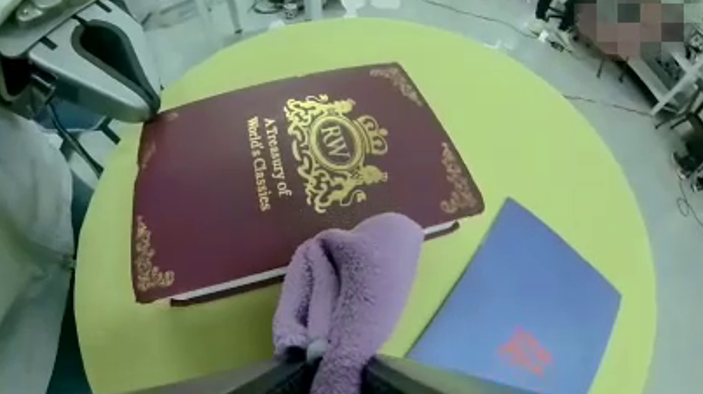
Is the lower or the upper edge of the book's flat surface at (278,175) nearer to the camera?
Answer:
Lower.
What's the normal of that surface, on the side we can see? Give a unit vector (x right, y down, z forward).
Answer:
x=0.06, y=-0.49, z=-0.87
